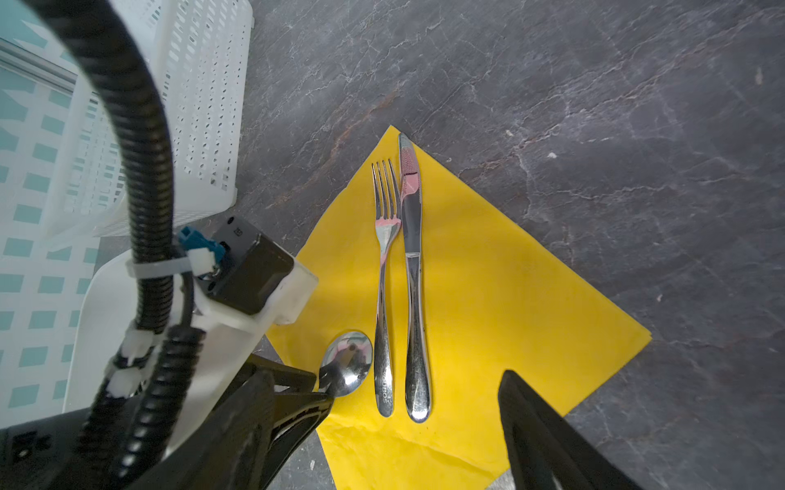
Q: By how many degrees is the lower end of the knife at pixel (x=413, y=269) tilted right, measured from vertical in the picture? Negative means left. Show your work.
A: Ends: lower (x=419, y=422); upper (x=408, y=133)
Result: 2
